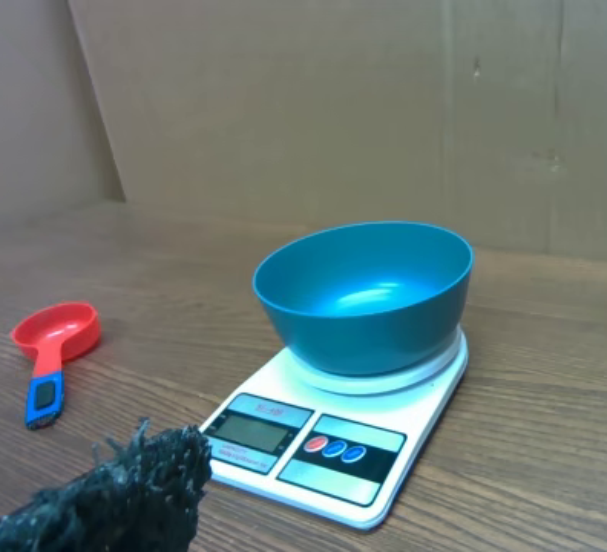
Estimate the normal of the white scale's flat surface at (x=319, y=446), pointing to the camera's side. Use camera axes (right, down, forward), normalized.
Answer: (-0.23, -0.84, -0.49)
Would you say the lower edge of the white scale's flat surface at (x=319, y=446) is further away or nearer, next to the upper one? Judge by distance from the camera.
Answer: Nearer.
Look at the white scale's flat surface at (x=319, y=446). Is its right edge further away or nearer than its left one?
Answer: Nearer.
